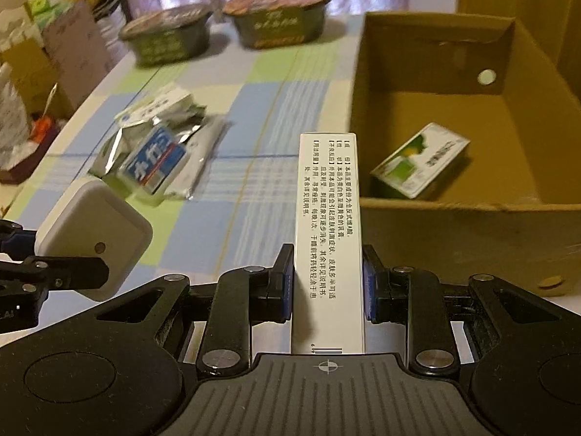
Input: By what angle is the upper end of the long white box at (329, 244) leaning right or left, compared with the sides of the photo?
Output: 0 degrees
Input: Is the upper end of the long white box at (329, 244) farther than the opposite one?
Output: yes
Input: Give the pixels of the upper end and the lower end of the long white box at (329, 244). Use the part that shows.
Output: (329, 133) and (328, 354)
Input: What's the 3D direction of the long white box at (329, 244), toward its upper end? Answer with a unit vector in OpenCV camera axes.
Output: [0.06, -0.89, 0.44]
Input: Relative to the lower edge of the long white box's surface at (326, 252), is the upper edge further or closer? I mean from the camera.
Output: further
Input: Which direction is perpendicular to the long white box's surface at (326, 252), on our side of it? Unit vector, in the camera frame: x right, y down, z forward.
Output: [-0.12, -0.45, -0.89]
